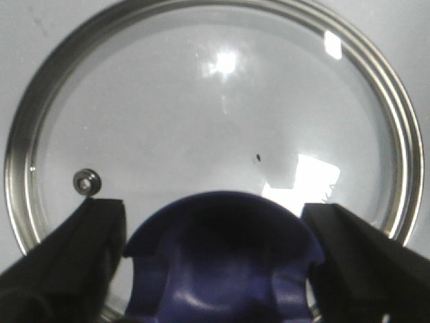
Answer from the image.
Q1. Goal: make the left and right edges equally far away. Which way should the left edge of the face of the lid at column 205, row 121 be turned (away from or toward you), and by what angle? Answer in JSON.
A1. {"turn": "away", "degrees": 1}

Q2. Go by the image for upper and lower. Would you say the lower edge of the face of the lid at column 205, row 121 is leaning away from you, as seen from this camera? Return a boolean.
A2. True

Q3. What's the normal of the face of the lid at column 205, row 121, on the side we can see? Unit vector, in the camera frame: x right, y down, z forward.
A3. (0.04, 0.35, -0.94)

